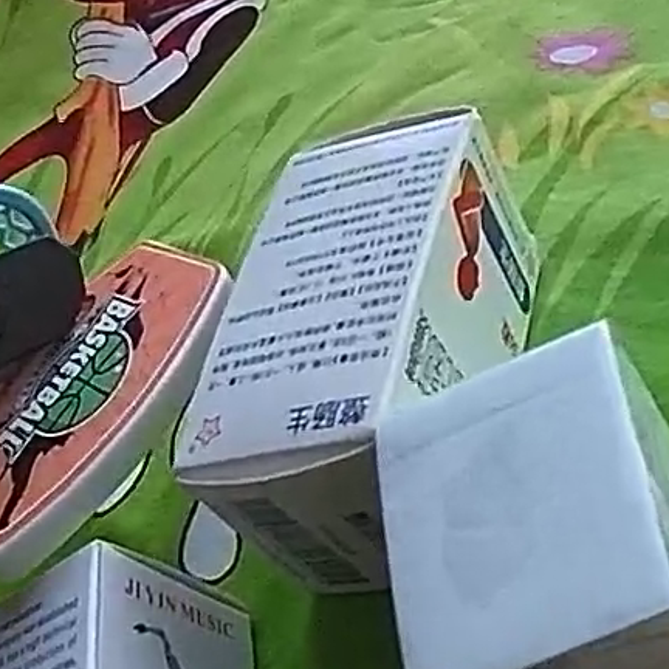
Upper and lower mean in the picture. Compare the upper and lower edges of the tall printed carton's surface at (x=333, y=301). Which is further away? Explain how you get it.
Normal (right, down, forward): [-0.49, -0.60, -0.62]
Result: the upper edge
